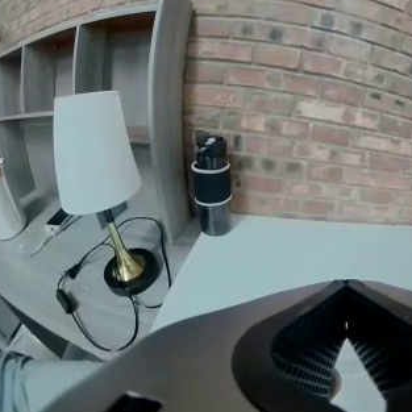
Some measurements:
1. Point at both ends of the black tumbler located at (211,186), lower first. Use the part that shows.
(215,235) and (211,136)
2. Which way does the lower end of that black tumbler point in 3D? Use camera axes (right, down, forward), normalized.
x=0.07, y=0.87, z=0.48
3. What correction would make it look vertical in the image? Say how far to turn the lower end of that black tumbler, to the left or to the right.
Turn it left by 2°.
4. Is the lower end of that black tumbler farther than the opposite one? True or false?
True.
